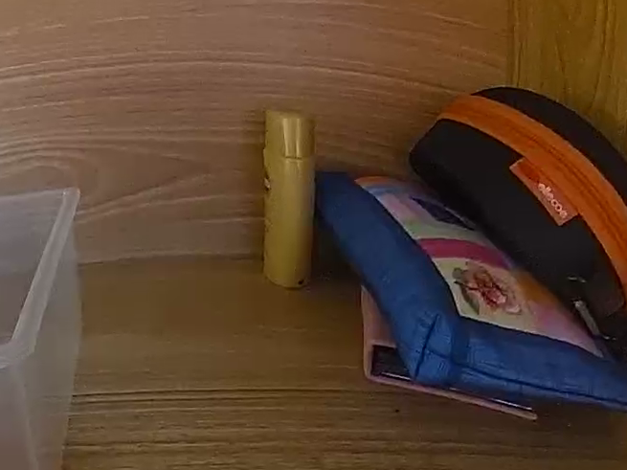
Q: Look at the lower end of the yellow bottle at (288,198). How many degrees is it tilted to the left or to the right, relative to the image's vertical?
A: 1° left.
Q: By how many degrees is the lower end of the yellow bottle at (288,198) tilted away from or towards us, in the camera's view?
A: 17° away.
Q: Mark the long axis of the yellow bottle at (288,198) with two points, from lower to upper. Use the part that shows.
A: (285,286) and (288,110)
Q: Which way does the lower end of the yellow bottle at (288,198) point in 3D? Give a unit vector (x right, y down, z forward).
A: (-0.09, 0.94, 0.34)
